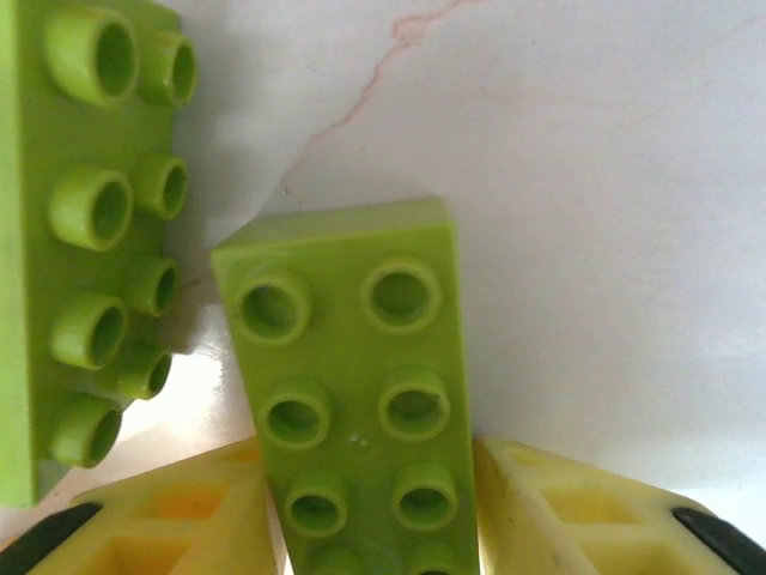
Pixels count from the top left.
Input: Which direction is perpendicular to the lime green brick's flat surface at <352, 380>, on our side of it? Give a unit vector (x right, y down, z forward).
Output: [0.02, 0.36, -0.93]
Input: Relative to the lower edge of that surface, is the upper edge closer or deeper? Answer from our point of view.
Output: Closer
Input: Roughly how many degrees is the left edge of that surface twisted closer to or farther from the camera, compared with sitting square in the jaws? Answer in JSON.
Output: {"direction": "closer", "degrees": 1}
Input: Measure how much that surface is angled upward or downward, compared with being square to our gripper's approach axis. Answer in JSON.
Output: {"direction": "up", "degrees": 6}
